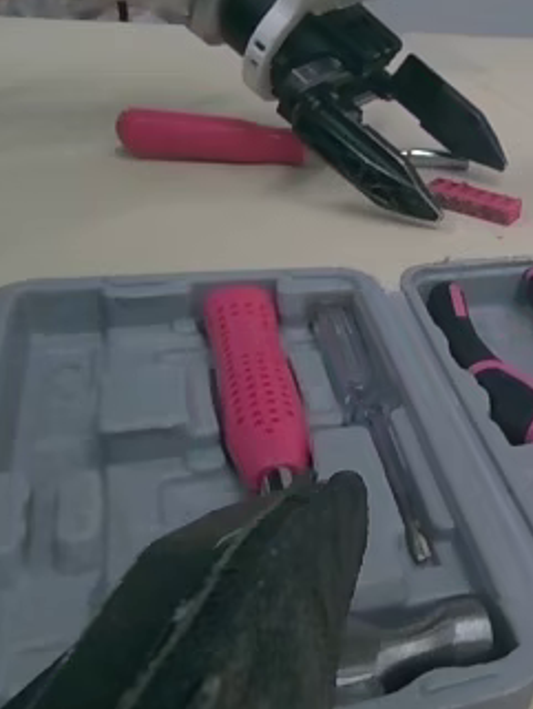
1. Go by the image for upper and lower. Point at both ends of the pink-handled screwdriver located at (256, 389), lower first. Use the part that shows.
(275, 490) and (237, 286)
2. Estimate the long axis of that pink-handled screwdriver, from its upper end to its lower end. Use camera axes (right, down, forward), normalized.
[0.10, 0.52, -0.85]
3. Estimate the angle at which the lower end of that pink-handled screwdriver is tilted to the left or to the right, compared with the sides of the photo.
Right by 10°
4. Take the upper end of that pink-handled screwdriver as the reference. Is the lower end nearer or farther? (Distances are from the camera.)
Nearer
